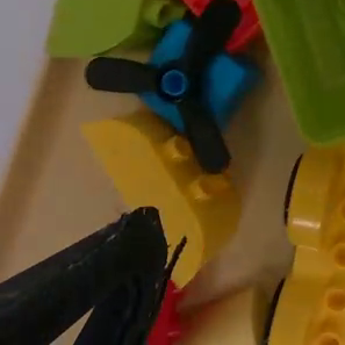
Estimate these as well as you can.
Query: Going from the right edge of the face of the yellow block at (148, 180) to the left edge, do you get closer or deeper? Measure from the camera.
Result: deeper
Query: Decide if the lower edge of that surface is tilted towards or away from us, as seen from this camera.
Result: away from us
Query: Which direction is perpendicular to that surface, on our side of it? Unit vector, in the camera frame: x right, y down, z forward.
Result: [-0.55, 0.30, -0.78]
